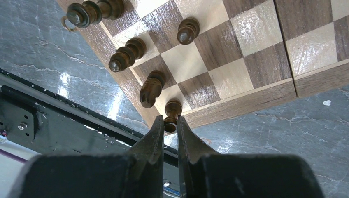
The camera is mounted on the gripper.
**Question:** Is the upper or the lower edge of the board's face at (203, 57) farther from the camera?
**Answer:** Lower.

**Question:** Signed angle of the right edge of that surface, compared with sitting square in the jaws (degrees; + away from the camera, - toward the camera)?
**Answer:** -11

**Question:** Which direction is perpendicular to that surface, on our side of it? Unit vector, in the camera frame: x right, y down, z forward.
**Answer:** x=-0.18, y=0.54, z=-0.82

